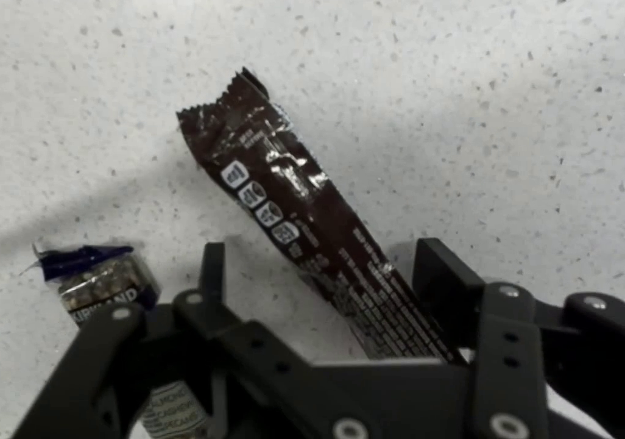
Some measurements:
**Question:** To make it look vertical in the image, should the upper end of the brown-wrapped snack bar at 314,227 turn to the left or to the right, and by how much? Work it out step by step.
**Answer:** Ends: upper 207,89; lower 433,380
Result: turn it right by 38°

